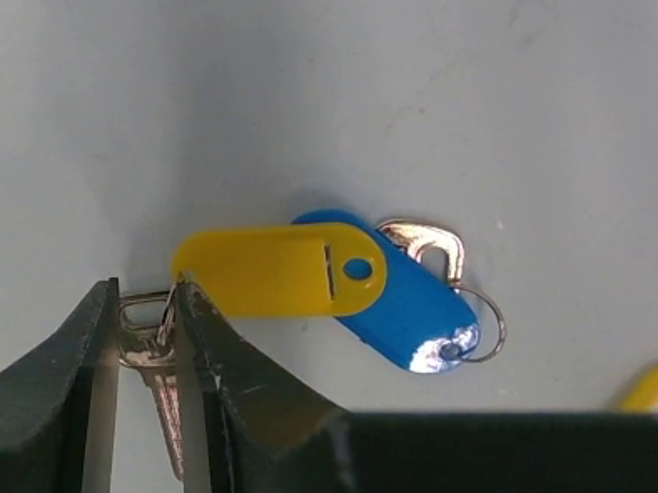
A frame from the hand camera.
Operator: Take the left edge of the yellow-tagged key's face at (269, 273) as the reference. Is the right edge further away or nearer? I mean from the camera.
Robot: nearer
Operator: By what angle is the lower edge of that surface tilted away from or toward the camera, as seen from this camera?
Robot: away by 13°
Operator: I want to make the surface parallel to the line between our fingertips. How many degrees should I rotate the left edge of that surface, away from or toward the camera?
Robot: turn it toward the camera by 21°
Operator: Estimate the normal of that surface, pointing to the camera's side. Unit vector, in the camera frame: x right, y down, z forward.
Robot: x=-0.10, y=0.18, z=-0.98
